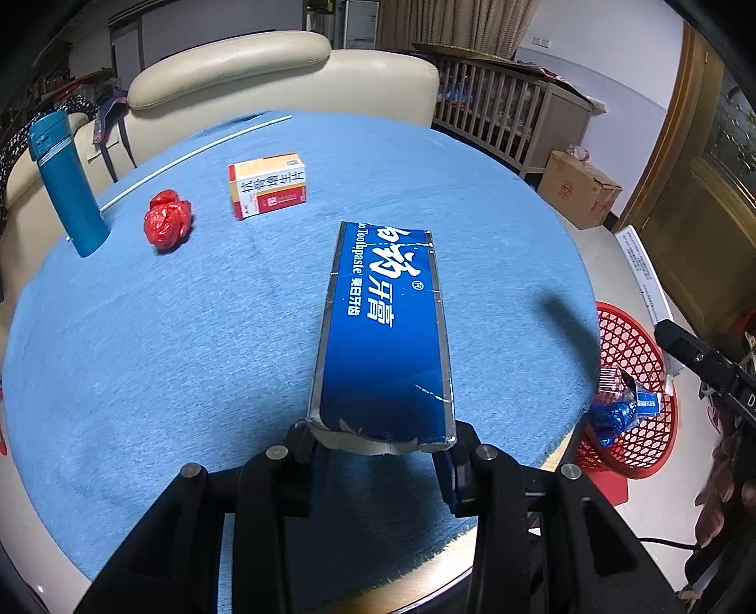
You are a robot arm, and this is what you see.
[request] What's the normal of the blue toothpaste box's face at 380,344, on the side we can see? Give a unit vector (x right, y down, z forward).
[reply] [0.12, -0.62, -0.78]
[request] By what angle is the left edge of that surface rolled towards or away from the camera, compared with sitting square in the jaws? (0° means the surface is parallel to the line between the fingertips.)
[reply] 6 deg towards the camera
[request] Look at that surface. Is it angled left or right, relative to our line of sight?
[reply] Right
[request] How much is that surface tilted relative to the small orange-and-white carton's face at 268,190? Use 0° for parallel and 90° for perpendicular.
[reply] 86 deg
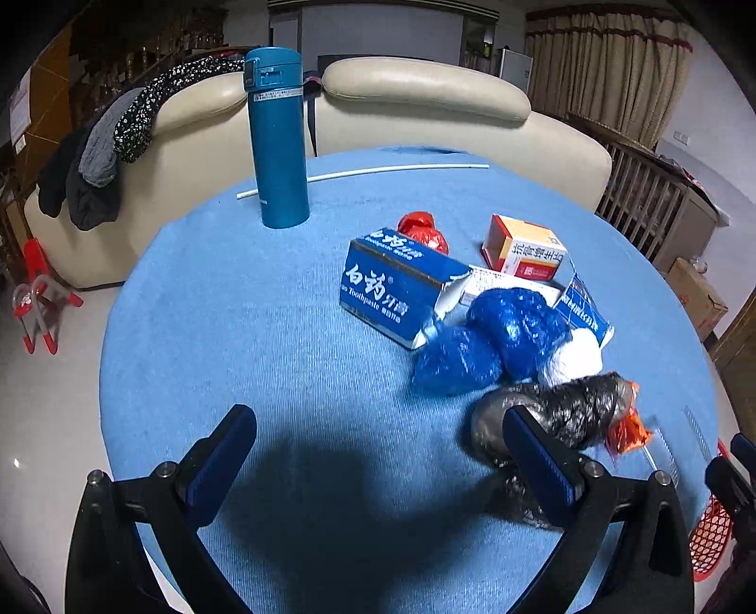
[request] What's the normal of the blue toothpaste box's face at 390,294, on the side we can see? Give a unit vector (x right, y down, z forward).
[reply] [-0.61, 0.14, -0.78]
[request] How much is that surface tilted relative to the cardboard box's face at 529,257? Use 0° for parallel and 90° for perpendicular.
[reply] 48 deg
